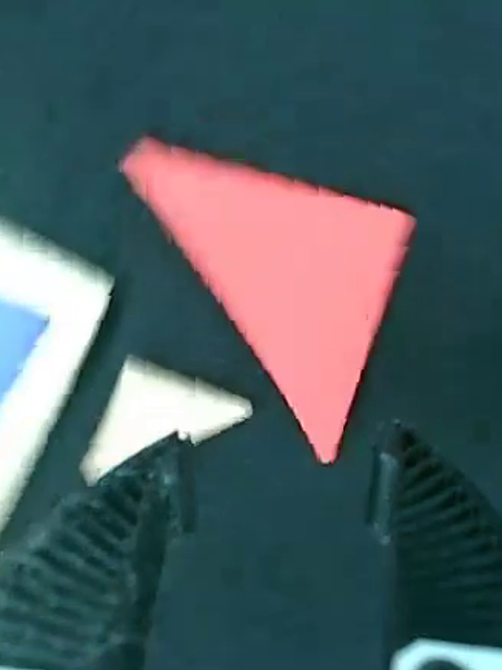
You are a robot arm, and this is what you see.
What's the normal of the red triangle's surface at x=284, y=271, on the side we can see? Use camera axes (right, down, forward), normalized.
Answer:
[0.08, 0.24, -0.97]
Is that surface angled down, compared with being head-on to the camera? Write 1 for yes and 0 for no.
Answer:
1
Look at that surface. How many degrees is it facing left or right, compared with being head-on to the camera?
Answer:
7° right
